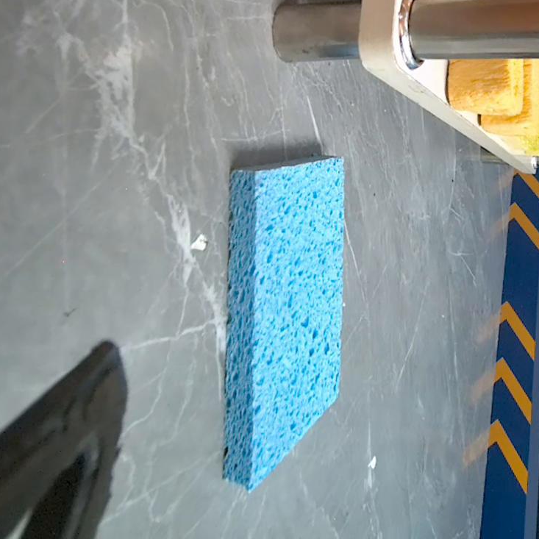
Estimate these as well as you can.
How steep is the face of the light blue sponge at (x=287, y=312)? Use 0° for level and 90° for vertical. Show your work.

Normal (right, down, forward): x=0.80, y=0.18, z=-0.57
Up: x=0.81, y=0.18, z=-0.56
Result: 1°.

